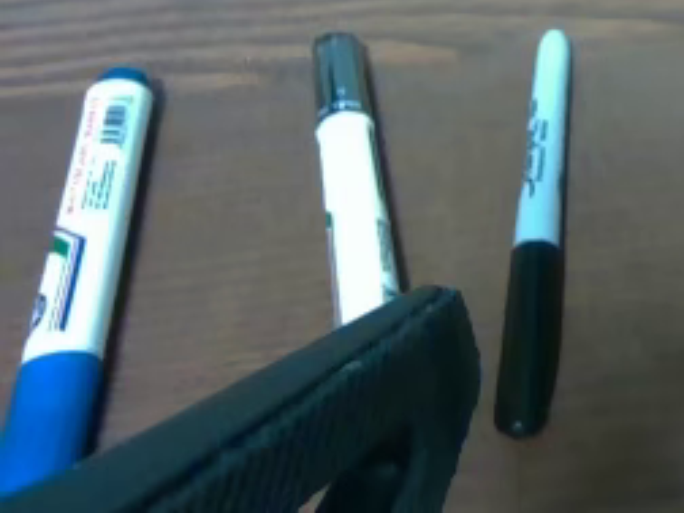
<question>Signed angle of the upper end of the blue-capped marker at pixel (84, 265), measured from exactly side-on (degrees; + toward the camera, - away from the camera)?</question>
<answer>-36</answer>
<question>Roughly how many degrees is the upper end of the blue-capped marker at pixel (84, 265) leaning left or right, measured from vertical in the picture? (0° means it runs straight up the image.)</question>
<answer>right by 11°</answer>
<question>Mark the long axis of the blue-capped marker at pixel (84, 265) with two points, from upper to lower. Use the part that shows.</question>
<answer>(121, 68) and (39, 488)</answer>
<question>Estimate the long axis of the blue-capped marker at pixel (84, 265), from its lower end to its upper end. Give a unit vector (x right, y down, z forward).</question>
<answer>(-0.07, -0.82, 0.57)</answer>
